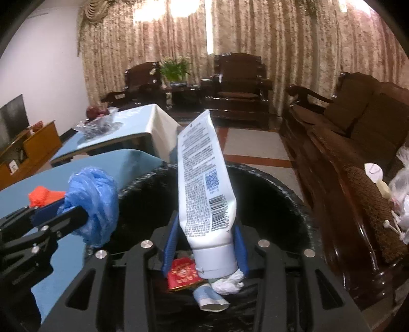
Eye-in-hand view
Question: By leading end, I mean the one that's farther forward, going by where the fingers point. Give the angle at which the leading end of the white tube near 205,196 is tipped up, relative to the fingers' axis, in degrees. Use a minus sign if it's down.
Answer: 47

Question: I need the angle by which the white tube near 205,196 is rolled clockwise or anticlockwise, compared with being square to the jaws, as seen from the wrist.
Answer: 10 deg anticlockwise

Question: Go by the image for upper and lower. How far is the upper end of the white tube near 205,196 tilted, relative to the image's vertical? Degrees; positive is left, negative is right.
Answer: 8

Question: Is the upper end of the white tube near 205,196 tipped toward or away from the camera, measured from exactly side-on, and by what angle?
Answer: 27 deg away from the camera

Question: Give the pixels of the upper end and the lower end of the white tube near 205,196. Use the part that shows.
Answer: 193,111 and 217,281

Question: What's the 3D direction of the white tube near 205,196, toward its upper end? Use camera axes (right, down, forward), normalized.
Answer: [-0.13, -0.85, 0.51]

